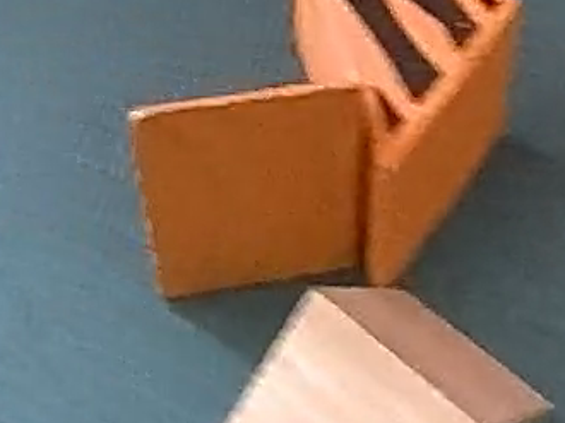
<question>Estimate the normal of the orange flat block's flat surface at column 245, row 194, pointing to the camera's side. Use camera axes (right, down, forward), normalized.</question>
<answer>[0.16, 0.75, -0.64]</answer>
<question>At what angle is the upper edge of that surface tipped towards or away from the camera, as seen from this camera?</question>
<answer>48 degrees towards</answer>
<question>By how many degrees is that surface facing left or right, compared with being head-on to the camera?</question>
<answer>12 degrees right</answer>
